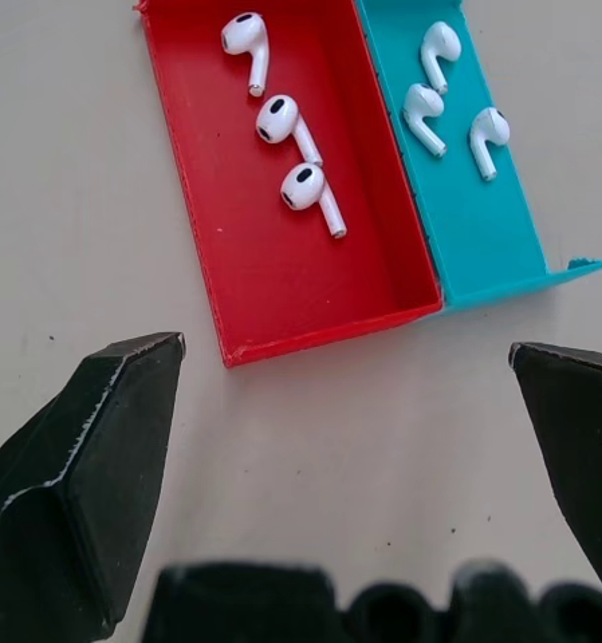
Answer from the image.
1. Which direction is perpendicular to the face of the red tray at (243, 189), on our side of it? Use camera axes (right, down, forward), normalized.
(0.22, -0.20, -0.96)
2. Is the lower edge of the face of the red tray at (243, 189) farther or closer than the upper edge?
closer
